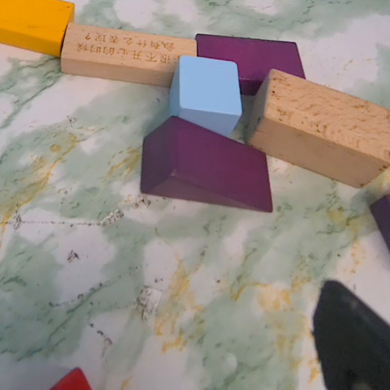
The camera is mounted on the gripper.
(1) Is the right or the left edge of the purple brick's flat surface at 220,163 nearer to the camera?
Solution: the left edge
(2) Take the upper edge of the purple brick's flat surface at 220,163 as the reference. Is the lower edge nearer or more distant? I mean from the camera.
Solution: nearer
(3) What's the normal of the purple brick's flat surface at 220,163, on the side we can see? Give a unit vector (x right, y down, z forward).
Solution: (0.58, -0.27, -0.77)
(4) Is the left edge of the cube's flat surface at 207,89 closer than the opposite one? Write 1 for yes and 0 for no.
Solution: 1
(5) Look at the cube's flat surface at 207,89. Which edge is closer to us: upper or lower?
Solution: the lower edge
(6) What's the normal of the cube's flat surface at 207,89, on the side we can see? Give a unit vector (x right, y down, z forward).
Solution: (0.23, -0.35, -0.91)
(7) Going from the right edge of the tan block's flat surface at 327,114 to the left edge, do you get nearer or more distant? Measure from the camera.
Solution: nearer
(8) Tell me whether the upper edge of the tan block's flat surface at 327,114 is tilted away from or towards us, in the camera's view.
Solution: away from us
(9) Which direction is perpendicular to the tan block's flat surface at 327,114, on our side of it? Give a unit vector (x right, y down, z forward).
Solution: (0.25, -0.34, -0.91)
